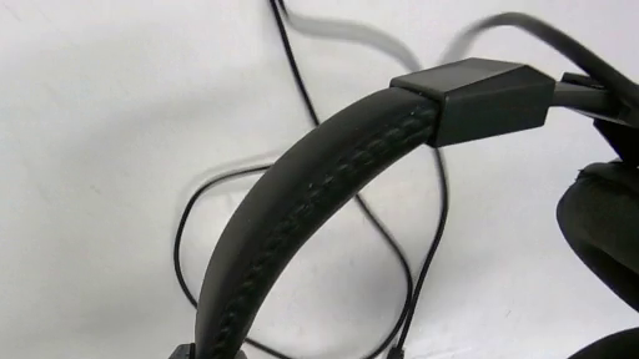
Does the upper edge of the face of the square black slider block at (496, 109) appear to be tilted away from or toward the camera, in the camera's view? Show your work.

Normal (right, down, forward): [0.41, 0.40, -0.82]
Result: Toward.

